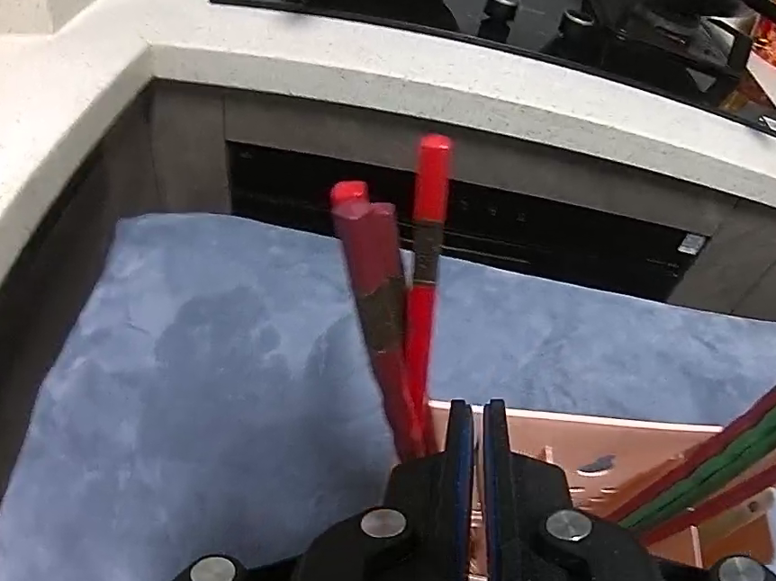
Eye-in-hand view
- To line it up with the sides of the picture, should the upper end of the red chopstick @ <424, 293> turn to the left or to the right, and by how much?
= Turn it 4 degrees to the left
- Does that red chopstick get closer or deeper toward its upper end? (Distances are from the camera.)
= Closer
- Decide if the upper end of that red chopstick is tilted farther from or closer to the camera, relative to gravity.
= Farther from the camera
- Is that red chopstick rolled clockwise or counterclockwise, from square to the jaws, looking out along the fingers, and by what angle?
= 5 degrees clockwise
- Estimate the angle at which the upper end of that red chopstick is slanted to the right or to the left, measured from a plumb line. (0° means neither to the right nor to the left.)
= 12 degrees to the left
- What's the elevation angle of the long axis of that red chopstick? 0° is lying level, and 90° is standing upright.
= 62 degrees
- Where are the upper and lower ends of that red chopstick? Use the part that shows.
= <436, 135> and <414, 451>
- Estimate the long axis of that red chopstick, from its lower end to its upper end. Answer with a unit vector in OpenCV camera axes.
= x=0.04, y=-0.90, z=-0.43
